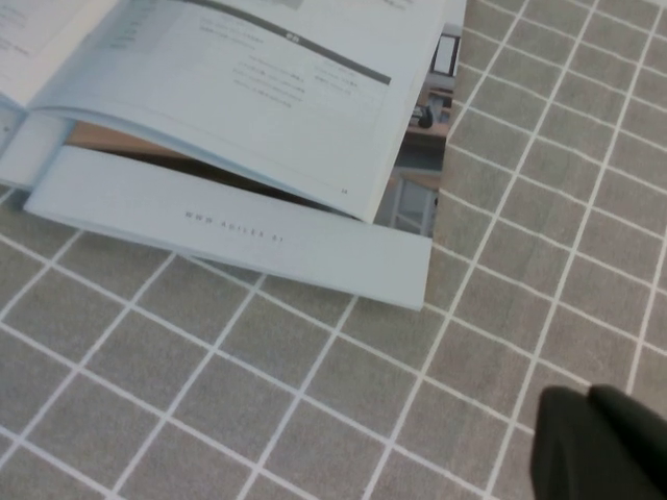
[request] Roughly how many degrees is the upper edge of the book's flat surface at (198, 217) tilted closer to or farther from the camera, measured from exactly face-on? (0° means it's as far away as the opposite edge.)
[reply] 29 deg farther from the camera.
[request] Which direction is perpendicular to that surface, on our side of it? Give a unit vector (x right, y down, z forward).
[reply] (0.14, -0.44, -0.89)
